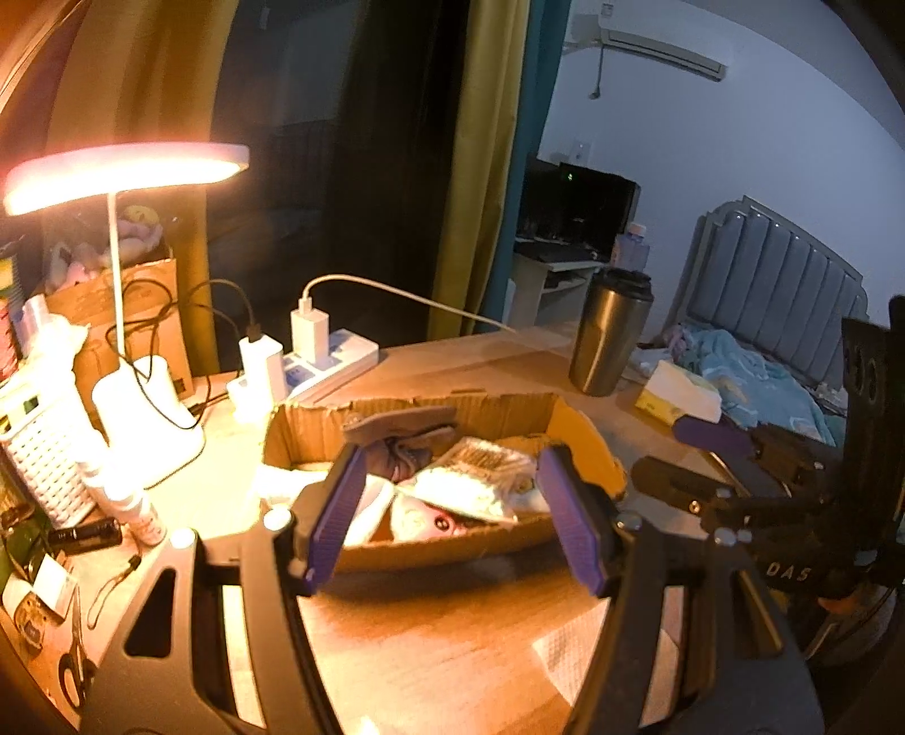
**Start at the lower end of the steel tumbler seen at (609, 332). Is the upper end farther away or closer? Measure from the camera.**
Closer.

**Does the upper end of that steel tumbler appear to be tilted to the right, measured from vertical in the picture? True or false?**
True.

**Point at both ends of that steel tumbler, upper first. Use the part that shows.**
(628, 267) and (586, 395)

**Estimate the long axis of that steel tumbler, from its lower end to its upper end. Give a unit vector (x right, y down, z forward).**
[0.10, -0.83, -0.55]

